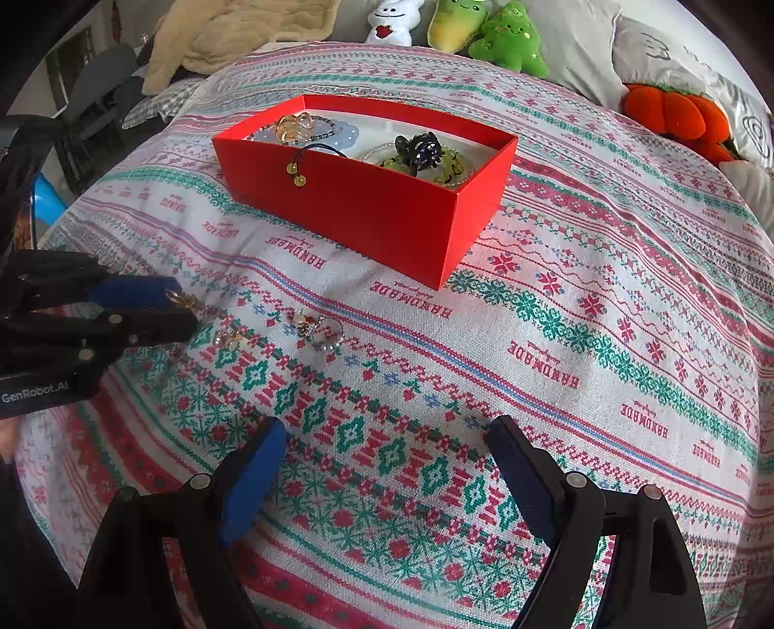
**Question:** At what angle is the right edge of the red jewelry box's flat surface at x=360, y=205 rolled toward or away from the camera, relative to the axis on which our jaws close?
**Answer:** Toward by 33 degrees.

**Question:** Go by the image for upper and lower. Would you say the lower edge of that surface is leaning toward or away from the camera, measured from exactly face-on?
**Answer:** Away.

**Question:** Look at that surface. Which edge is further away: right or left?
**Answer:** Left.

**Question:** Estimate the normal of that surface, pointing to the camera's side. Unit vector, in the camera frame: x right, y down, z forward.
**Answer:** [-0.55, 0.68, -0.48]

